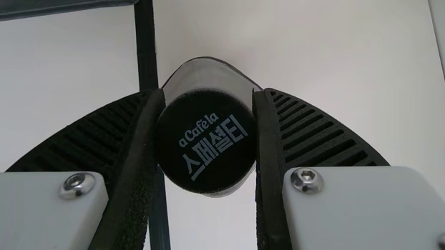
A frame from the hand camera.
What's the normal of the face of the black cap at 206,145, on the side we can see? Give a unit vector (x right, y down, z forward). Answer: (-0.05, 0.20, -0.98)
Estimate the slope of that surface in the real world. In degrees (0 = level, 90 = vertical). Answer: 11°
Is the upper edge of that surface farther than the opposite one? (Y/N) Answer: N
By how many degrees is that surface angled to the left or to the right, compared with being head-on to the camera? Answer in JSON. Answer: {"direction": "left", "degrees": 6}
